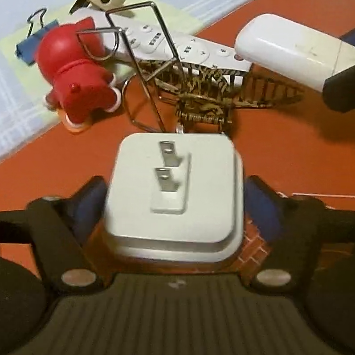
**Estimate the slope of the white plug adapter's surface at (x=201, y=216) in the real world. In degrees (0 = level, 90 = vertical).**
2 deg.

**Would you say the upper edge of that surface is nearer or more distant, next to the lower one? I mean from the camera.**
More distant.

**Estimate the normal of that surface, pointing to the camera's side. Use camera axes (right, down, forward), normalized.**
(-0.07, -0.52, -0.85)

